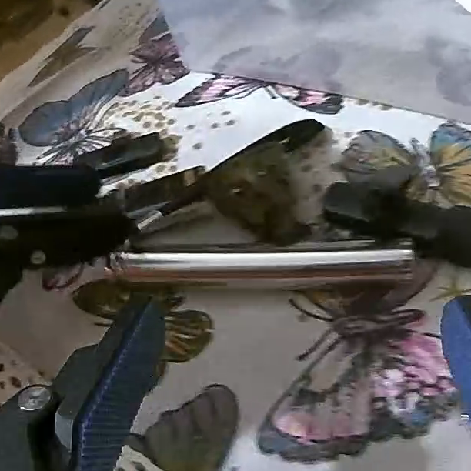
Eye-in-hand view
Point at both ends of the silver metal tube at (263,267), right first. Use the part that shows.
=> (415,261) and (111,268)
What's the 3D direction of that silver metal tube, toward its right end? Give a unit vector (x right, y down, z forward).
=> x=0.95, y=-0.04, z=-0.30
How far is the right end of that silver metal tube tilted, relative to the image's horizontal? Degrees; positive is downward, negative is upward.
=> -1
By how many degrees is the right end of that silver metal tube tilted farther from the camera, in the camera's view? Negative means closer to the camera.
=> -16
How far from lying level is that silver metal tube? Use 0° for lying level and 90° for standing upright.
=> 2°
